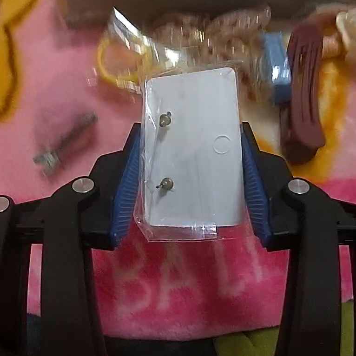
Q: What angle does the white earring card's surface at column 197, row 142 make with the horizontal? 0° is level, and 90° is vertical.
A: 10 degrees
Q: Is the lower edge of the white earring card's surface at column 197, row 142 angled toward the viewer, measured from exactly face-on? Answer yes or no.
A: yes
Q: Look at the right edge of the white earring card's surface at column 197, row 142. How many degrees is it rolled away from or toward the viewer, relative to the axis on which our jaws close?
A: toward by 1 degree
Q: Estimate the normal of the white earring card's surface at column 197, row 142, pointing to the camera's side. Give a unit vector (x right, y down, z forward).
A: (-0.03, -0.19, -0.98)
